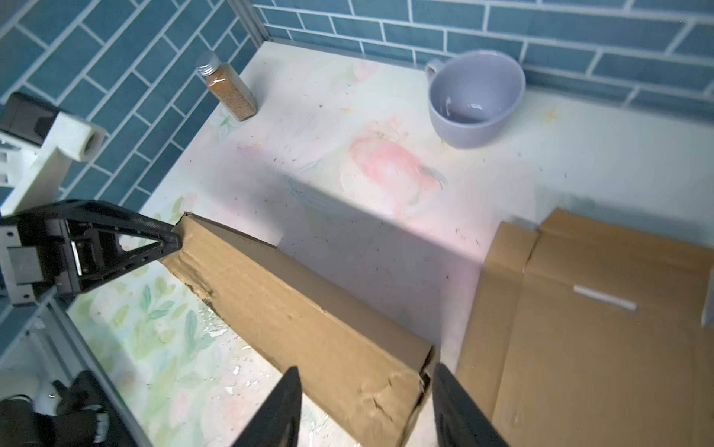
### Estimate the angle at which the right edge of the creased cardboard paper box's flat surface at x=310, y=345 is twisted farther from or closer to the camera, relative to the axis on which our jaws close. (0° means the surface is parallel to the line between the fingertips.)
Closer to the camera by 12 degrees

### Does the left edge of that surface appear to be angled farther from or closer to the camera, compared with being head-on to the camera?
Farther from the camera

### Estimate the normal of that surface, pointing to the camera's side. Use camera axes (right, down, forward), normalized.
[-0.23, -0.50, -0.83]

